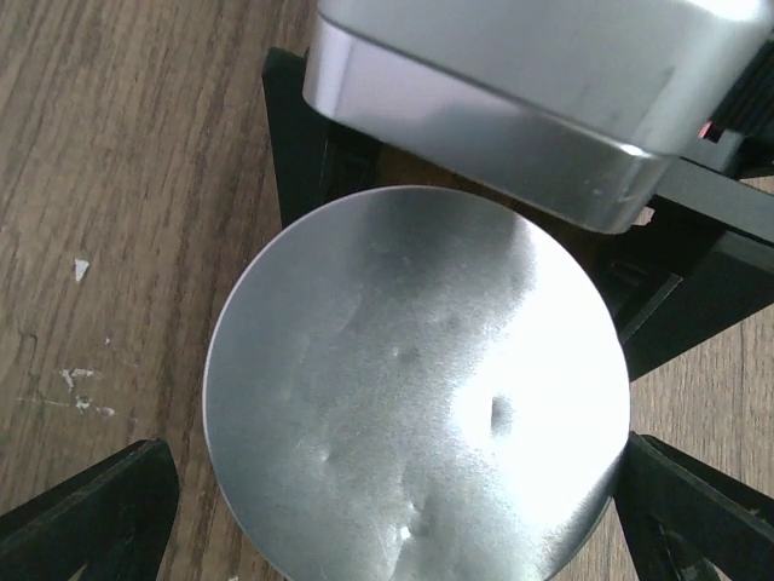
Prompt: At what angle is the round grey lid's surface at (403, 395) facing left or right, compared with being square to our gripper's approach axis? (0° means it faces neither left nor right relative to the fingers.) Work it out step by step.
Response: Normal (right, down, forward): x=0.01, y=-0.29, z=-0.96
Fingers: x=0.01, y=-0.41, z=0.91
Result: right by 2°

